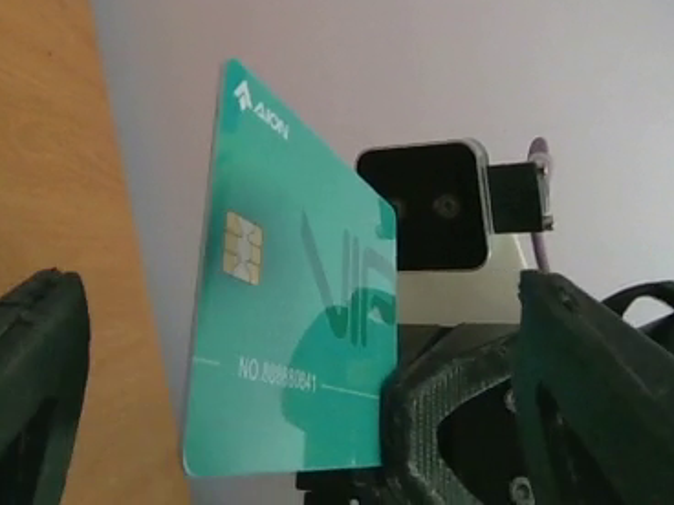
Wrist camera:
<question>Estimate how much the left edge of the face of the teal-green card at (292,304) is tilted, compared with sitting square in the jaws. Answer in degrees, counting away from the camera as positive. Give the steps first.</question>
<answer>Normal (right, down, forward): (0.94, -0.02, -0.35)
Line between the fingertips: (1.00, 0.00, 0.05)
Result: -67</answer>
